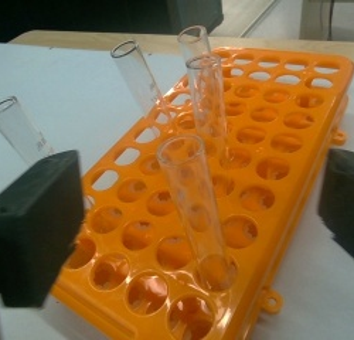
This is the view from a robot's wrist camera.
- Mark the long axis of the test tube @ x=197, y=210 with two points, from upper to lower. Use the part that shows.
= x=177, y=135 and x=220, y=290
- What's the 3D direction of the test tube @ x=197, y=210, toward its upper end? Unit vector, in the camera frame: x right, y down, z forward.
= [-0.23, -0.78, -0.59]
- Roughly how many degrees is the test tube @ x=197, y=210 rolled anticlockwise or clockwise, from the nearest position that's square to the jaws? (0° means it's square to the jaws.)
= anticlockwise by 14°
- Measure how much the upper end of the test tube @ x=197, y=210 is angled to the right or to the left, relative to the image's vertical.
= left by 15°
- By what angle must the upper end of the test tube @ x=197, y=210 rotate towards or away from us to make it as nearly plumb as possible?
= turn it towards us by 9°
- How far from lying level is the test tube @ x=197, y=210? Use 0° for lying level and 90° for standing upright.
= 81°
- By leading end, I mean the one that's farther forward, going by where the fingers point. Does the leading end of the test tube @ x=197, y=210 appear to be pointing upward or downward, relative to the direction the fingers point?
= down
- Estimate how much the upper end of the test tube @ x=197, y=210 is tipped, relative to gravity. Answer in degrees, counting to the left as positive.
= 2
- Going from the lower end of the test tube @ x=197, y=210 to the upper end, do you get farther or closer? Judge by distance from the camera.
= closer
